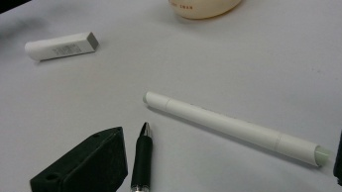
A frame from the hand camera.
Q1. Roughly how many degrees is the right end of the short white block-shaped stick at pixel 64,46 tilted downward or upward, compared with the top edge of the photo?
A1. 9 degrees upward

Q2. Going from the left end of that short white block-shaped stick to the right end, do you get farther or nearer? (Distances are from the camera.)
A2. nearer

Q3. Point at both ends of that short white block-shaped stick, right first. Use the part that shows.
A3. 97,41 and 26,52

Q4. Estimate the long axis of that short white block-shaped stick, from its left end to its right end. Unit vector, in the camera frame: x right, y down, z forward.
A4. [0.95, -0.13, -0.28]

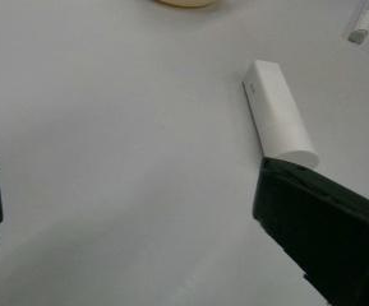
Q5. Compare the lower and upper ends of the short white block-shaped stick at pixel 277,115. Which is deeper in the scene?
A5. the upper end

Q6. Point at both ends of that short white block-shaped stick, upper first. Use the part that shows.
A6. 255,60 and 299,172

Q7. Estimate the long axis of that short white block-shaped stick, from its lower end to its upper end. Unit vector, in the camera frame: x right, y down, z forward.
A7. [-0.05, -0.76, 0.65]

